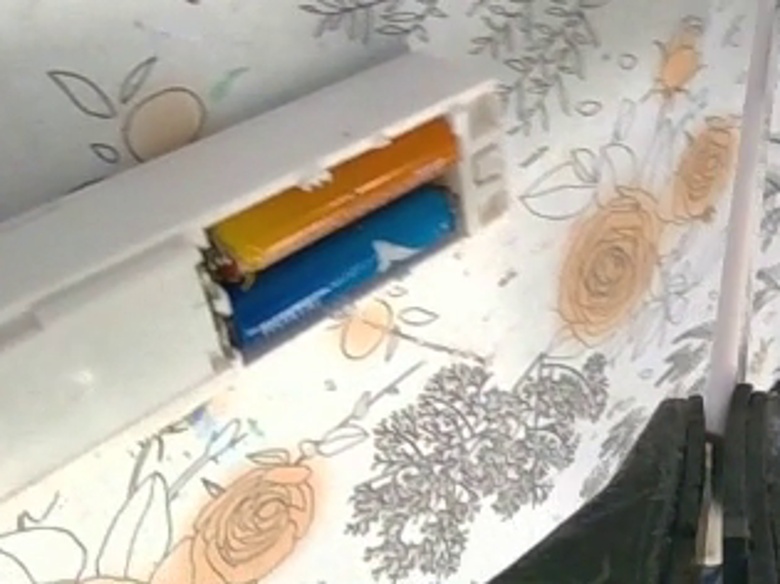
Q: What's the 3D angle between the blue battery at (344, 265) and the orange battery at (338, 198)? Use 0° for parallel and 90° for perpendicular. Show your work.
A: Ends: right (455, 204); left (225, 331)
Axis, left to right (right, down, forward): x=0.76, y=-0.47, z=0.46
Other ends: right (457, 138); left (211, 262)
Other axis, left to right: x=0.75, y=-0.47, z=0.46
Result: 0 degrees
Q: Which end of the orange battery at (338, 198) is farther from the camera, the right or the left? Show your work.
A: Ends: left (211, 262); right (457, 138)
Axis, right to left (right, down, forward): x=-0.75, y=0.47, z=-0.46
Result: right
